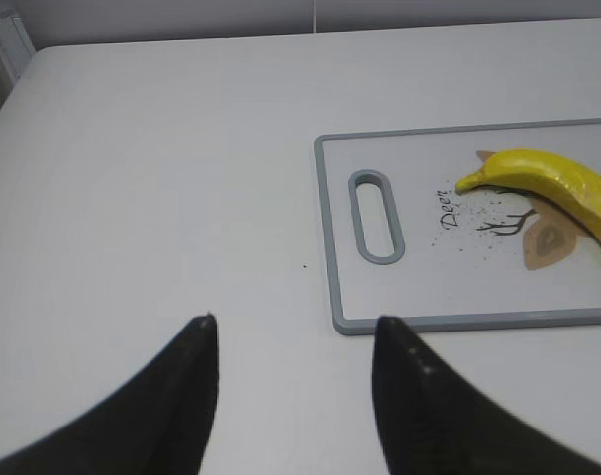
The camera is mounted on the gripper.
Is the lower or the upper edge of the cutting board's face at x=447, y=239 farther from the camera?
the upper edge
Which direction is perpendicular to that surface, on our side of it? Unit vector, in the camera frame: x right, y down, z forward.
[-0.05, -0.63, -0.78]
